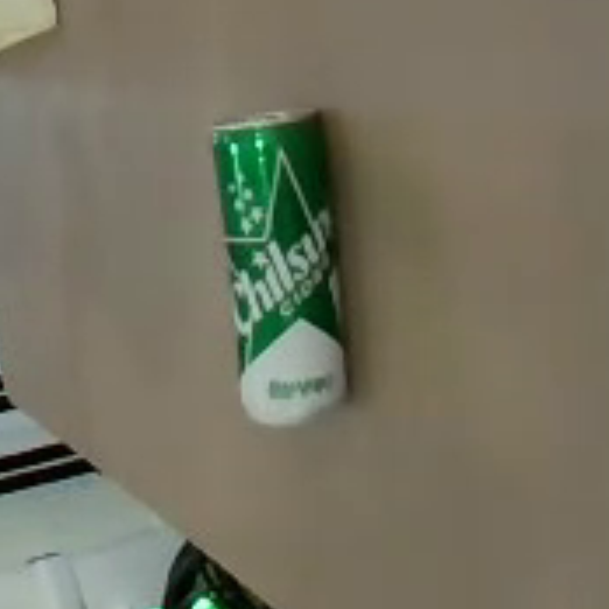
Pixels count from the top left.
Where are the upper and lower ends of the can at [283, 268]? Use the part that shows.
[264, 114] and [294, 423]
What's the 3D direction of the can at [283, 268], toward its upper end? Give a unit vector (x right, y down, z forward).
(-0.08, -0.98, -0.16)
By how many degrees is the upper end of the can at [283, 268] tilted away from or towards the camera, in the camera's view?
towards by 8 degrees
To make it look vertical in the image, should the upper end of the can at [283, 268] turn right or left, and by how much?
turn it right by 6 degrees
